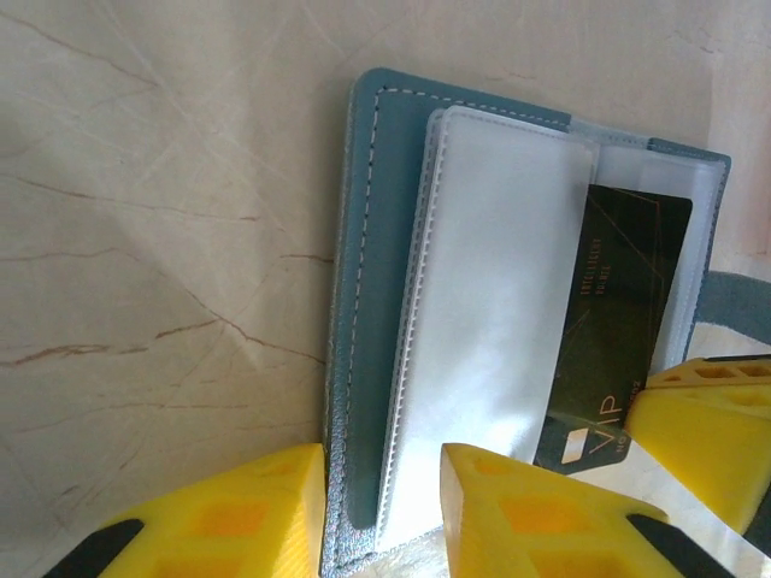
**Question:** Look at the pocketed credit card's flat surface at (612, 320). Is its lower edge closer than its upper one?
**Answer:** No

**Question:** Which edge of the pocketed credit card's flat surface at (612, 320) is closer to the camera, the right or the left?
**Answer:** The left edge

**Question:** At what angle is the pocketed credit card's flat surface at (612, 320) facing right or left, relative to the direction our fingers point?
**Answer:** Right by 29 deg

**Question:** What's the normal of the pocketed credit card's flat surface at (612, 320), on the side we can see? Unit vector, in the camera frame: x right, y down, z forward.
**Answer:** (0.50, 0.25, -0.83)

